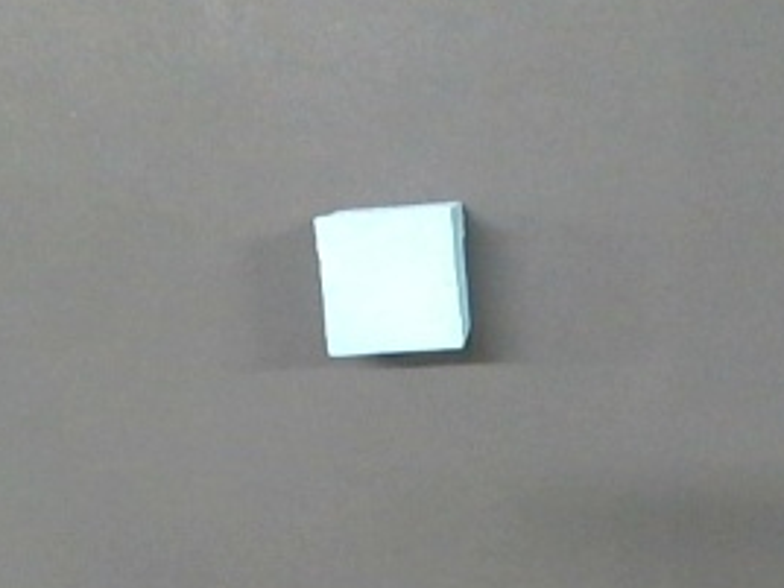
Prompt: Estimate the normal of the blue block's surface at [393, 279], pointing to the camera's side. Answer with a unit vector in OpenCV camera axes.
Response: [-0.09, 0.23, -0.97]

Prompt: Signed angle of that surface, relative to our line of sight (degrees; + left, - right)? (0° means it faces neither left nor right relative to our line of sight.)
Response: 5

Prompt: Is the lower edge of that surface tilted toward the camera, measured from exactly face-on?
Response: no

